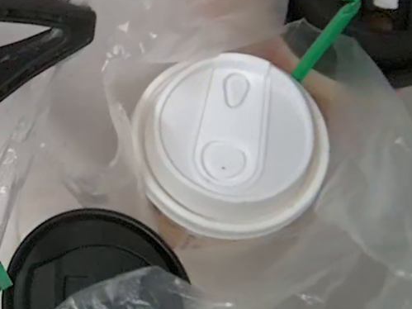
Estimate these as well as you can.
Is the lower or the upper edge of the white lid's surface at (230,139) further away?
upper

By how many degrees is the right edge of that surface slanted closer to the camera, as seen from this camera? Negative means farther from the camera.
-11

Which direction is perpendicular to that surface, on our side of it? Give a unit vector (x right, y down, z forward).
(0.15, -0.28, -0.95)

